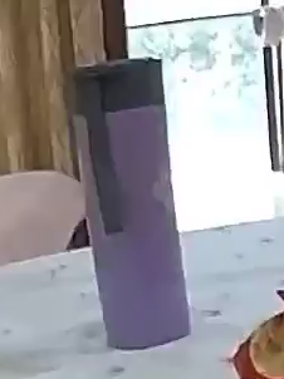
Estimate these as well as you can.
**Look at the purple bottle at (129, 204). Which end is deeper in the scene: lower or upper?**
Lower

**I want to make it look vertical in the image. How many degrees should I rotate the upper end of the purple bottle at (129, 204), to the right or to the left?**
Turn it 7 degrees right

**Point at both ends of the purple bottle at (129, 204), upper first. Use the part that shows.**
(116, 60) and (149, 347)

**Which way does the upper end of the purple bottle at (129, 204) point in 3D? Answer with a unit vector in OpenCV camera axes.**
(-0.12, -0.98, -0.18)

